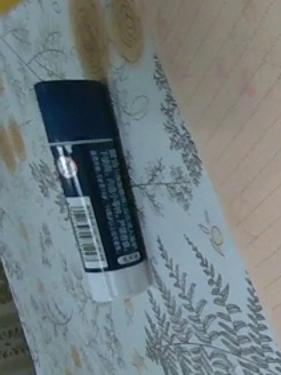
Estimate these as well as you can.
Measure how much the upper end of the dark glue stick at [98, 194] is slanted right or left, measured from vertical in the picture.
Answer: left by 14°
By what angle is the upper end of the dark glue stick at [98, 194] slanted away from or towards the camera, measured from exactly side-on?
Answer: towards by 6°
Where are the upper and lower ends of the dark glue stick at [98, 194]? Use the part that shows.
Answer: [69, 80] and [124, 297]
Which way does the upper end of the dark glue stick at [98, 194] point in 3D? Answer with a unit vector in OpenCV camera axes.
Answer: (-0.17, -0.98, -0.09)
